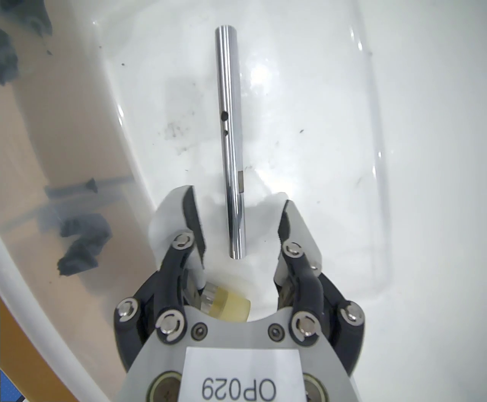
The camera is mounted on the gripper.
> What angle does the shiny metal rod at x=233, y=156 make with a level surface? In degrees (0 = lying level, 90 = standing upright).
2°
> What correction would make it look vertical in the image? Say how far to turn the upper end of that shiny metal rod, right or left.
turn it right by 3°
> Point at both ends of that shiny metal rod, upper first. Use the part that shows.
x=227, y=25 and x=237, y=259
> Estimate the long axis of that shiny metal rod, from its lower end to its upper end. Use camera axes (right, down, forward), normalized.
x=-0.04, y=-0.98, z=-0.20
